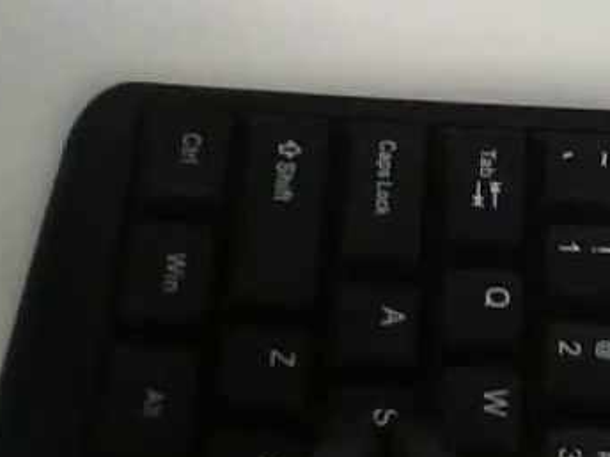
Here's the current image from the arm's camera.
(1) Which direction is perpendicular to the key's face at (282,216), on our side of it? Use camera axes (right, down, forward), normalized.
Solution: (-0.04, -0.36, -0.93)
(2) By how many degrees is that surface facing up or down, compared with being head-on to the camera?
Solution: Up by 22 degrees
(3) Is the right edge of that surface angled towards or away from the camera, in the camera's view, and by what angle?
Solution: Towards by 4 degrees
